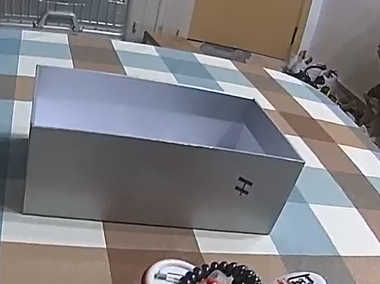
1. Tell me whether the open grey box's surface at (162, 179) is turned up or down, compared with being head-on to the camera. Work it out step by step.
Normal (right, down, forward): (0.25, 0.51, -0.83)
Result: down
